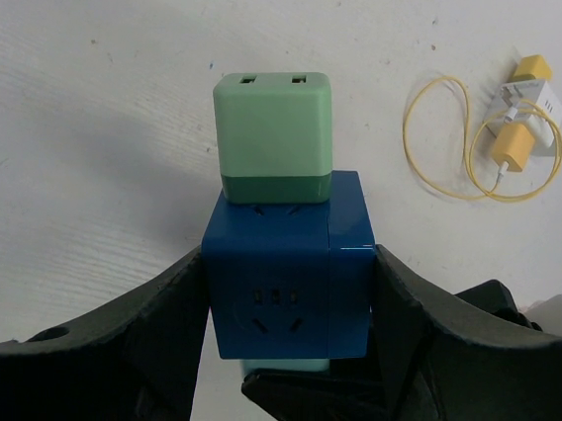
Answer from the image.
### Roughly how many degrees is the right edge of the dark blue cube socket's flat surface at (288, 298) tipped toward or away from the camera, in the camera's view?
0 degrees.

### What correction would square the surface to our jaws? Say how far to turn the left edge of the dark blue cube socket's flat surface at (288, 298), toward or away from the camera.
Turn it 2 degrees away from the camera.

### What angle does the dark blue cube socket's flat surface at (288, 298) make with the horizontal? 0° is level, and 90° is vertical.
33 degrees.

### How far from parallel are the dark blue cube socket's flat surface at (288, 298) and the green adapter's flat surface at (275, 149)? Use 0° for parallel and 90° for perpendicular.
1 degree.

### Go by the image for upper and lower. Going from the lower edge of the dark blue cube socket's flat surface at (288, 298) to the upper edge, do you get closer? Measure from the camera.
Yes.

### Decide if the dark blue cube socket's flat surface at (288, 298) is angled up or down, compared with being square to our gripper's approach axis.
Up.

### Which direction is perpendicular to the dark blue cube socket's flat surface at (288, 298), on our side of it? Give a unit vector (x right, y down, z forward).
[-0.03, 0.45, -0.89]

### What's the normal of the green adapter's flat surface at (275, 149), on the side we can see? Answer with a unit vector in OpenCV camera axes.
[-0.01, 0.44, -0.90]

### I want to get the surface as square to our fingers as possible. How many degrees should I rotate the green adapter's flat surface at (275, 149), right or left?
Turn it 3 degrees left.

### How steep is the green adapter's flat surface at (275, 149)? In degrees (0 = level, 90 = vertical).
32 degrees.

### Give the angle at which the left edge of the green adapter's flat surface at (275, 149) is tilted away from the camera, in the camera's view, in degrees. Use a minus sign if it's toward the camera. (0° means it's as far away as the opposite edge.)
2

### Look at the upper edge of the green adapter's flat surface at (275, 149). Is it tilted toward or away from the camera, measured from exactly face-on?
Toward.

